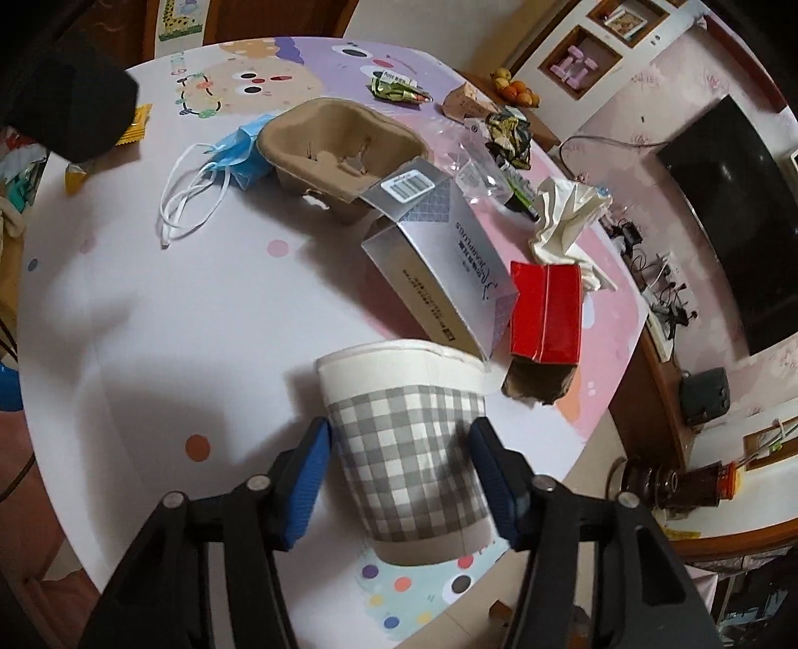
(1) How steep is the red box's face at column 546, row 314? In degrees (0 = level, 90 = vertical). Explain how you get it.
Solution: Normal (right, down, forward): [-0.33, -0.55, -0.77]
Up: [0.38, -0.38, -0.84]
Result: 44 degrees
